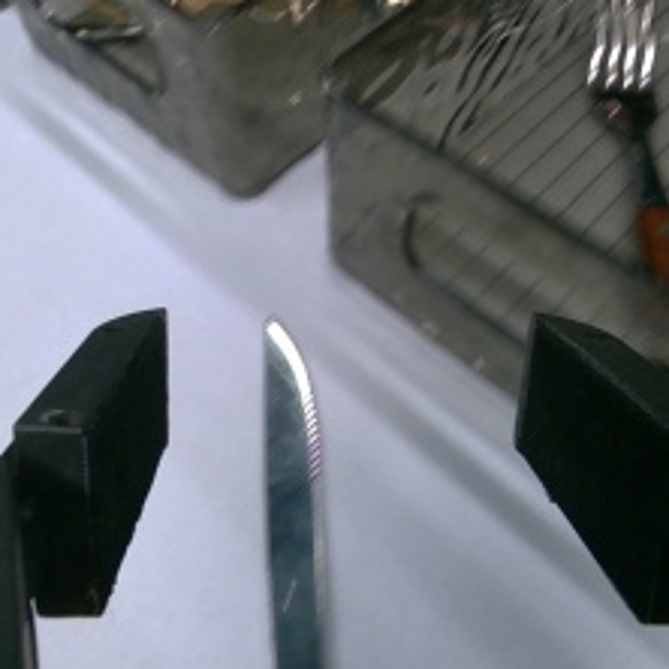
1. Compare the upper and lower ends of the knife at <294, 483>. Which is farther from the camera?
The upper end.
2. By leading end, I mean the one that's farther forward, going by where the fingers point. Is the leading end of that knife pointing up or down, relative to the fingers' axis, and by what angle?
Up by 39°.
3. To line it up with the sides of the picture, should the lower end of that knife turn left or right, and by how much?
Turn it left by 2°.
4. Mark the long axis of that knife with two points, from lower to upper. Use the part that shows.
<302, 668> and <287, 320>
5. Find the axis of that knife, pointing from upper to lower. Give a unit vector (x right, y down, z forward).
[0.07, 0.86, -0.50]
